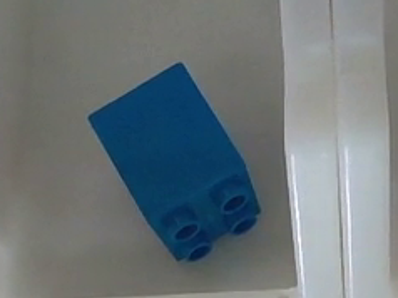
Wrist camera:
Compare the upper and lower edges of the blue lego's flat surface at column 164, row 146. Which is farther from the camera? Upper.
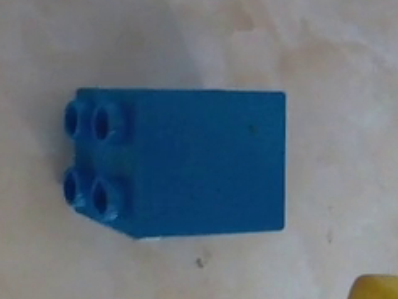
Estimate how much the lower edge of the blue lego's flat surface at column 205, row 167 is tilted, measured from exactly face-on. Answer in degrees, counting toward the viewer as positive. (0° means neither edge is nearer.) -8
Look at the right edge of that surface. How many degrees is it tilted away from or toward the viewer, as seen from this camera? 35 deg away.
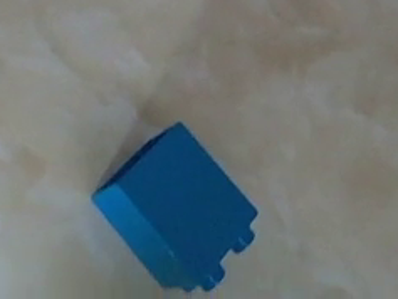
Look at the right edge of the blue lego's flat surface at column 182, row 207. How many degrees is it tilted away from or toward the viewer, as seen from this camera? 23 deg away.
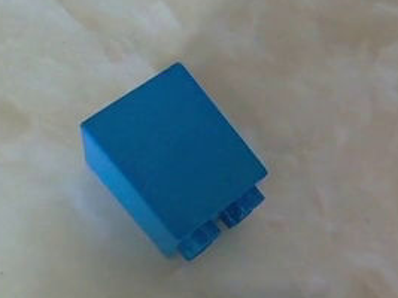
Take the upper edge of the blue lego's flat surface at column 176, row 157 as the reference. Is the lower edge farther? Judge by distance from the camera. No.
